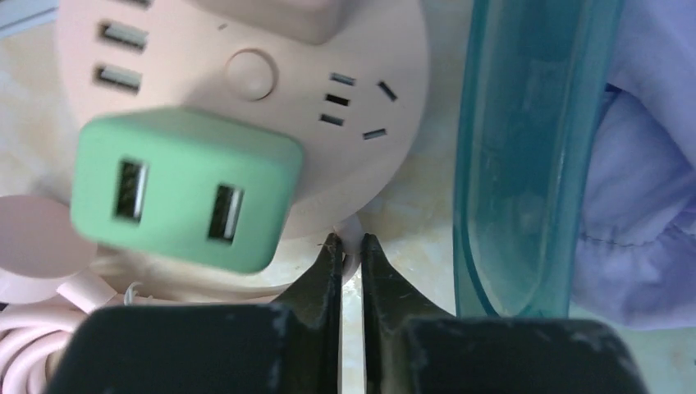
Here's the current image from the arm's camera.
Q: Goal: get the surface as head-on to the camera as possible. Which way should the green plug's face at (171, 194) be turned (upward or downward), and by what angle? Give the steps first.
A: Normal (right, down, forward): x=0.01, y=0.22, z=-0.98
Result: turn it 13° up
